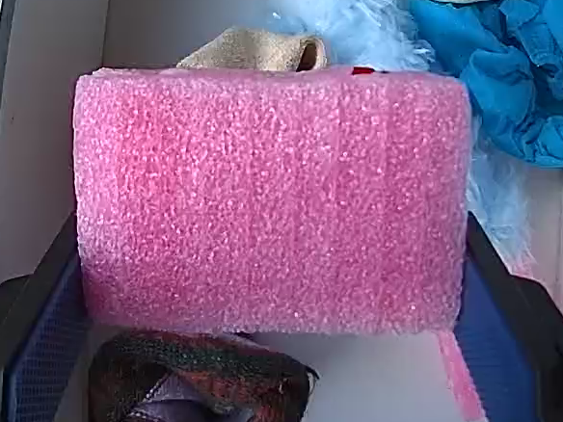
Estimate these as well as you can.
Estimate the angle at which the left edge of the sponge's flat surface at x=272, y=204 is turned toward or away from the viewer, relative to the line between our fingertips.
away by 1°
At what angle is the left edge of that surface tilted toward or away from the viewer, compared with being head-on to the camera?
0°
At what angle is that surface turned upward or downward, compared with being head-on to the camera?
down by 14°
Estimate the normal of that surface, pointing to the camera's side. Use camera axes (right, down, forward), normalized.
[0.02, 0.25, -0.97]
